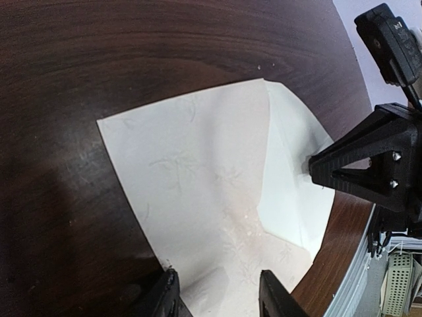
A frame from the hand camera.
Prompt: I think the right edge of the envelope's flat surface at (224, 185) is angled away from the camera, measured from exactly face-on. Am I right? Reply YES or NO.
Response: YES

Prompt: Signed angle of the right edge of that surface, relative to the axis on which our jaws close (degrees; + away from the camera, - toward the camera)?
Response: 37

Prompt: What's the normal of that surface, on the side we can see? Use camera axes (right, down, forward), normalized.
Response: x=0.57, y=-0.10, z=-0.81

